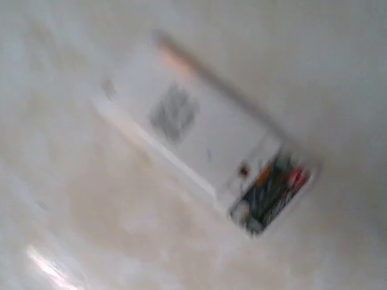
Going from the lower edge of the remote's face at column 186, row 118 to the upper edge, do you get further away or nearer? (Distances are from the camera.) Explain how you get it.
Normal (right, down, forward): [-0.11, -0.19, -0.98]
Result: further away
